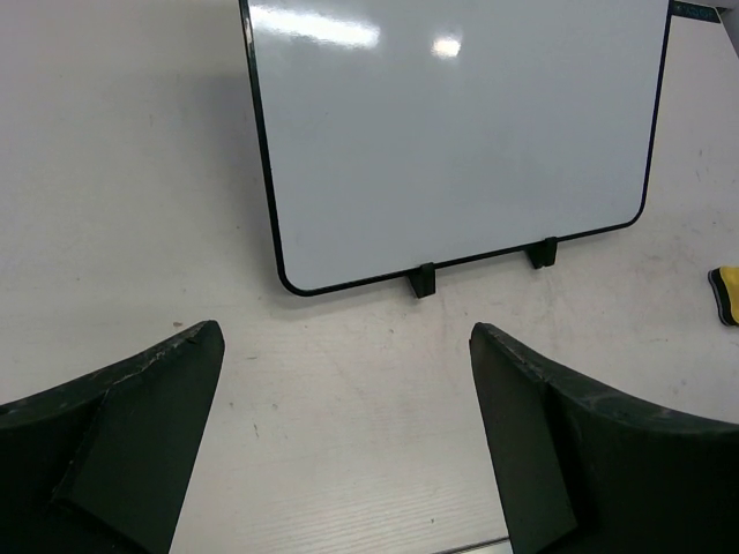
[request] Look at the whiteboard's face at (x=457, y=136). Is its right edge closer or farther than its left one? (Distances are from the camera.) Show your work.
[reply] Normal (right, down, forward): [0.39, 0.29, -0.87]
Result: Farther.
